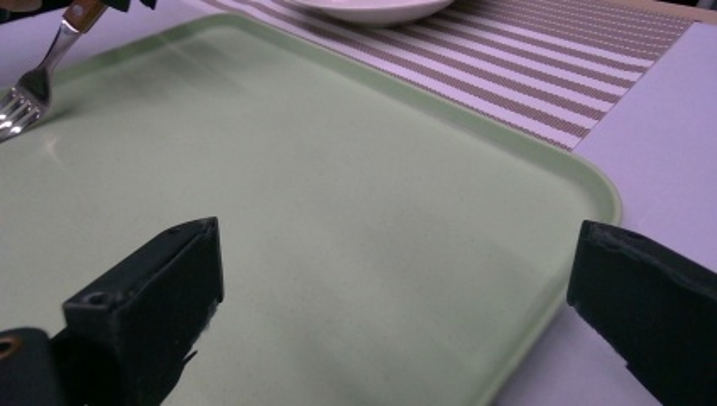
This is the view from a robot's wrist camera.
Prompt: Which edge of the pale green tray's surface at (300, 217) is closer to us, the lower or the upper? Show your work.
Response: Normal (right, down, forward): [-0.09, -0.66, -0.74]
Result: the lower edge

